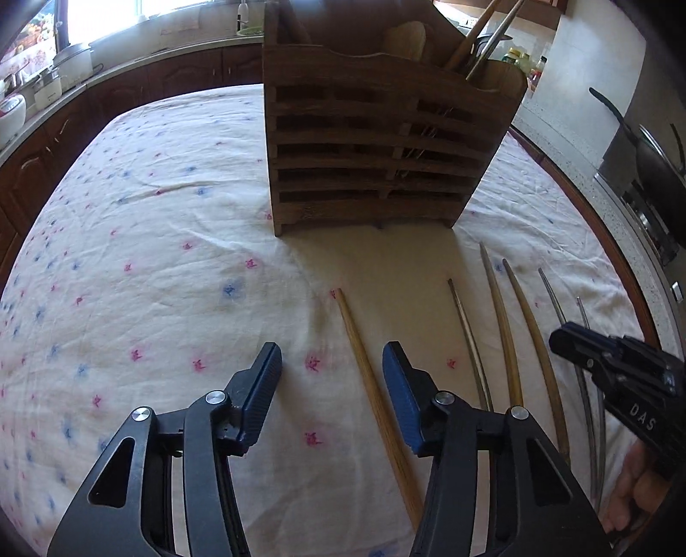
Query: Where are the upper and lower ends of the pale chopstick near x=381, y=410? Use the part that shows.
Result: x=336, y=288 and x=424, y=528
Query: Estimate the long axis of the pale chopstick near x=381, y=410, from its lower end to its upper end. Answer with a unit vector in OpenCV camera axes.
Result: x=-0.32, y=-0.82, z=0.48
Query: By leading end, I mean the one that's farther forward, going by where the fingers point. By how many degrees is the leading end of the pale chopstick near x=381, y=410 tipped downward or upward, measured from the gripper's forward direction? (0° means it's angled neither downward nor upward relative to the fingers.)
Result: 44 deg up
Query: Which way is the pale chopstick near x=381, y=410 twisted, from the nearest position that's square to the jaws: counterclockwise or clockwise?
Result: CCW
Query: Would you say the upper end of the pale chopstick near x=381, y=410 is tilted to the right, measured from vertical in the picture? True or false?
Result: False
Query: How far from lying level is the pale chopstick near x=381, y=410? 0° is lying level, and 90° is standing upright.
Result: 1 deg
